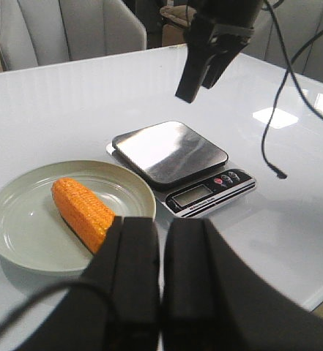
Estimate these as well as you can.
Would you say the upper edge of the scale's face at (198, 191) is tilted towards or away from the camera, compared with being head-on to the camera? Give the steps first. Normal (right, down, forward): (0.11, -0.75, -0.66)
Result: away
